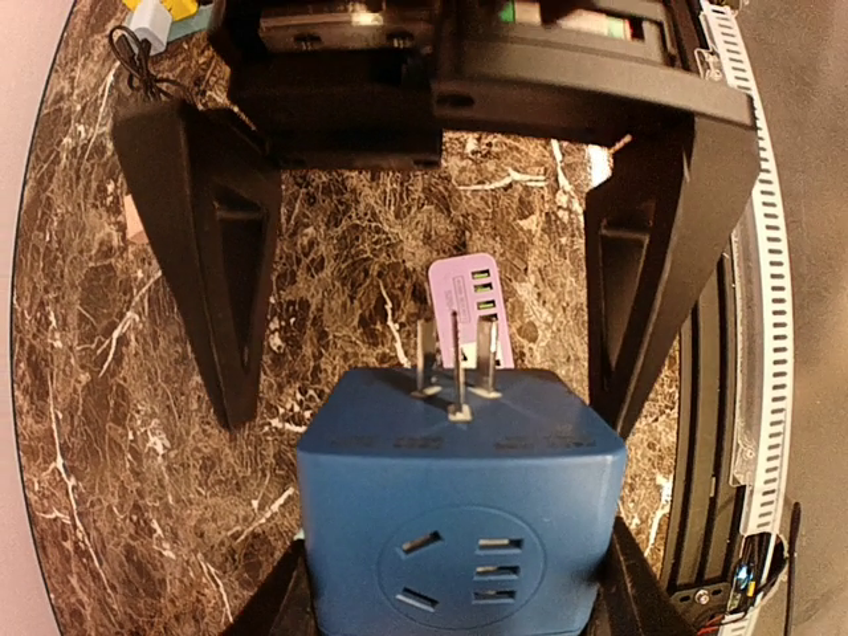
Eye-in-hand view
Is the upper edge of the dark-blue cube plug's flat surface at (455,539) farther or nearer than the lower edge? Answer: nearer
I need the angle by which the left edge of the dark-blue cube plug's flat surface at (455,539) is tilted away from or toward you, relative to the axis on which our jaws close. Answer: away by 2°
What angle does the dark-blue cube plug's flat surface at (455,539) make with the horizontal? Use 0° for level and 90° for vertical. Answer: 10°
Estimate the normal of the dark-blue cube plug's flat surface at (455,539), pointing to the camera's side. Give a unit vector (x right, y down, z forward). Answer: x=-0.02, y=0.13, z=-0.99
